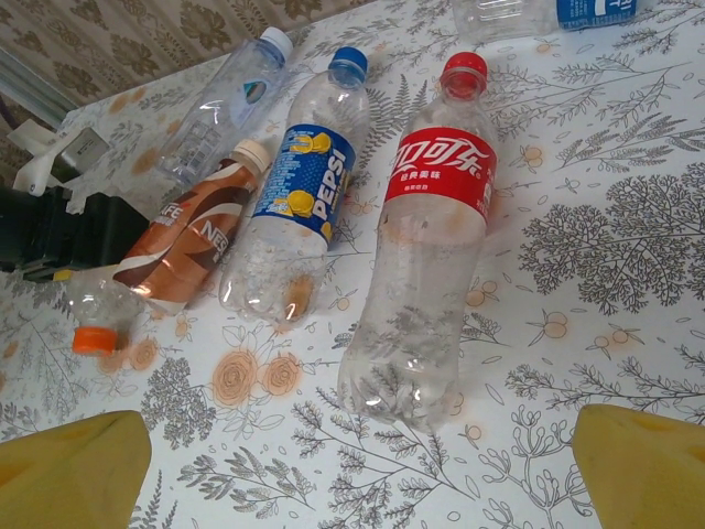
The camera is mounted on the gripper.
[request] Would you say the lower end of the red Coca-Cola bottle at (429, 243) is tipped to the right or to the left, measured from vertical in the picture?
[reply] to the left
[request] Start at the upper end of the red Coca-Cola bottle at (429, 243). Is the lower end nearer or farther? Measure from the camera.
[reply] nearer
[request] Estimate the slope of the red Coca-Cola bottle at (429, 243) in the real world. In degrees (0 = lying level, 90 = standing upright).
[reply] 6 degrees
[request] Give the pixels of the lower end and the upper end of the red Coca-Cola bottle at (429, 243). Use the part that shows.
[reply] (397, 424) and (462, 52)
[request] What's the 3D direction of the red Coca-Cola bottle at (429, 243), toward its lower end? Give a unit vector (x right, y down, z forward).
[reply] (-0.21, 0.94, -0.25)
